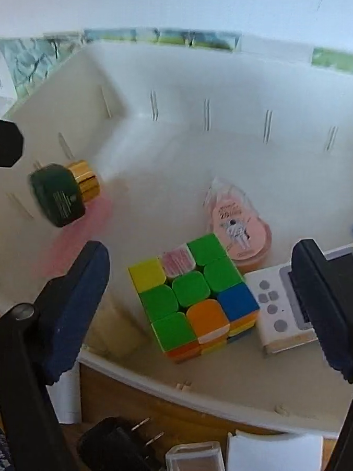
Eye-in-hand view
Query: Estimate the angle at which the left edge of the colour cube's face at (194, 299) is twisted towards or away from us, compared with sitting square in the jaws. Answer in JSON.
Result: {"direction": "away", "degrees": 3}
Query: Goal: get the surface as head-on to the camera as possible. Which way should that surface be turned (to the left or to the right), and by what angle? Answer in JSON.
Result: {"turn": "right", "degrees": 4}
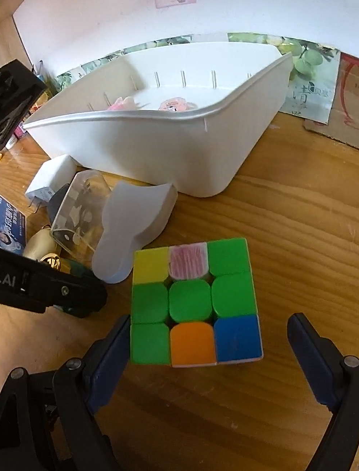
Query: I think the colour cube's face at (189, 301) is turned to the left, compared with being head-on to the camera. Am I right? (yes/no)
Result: Yes.
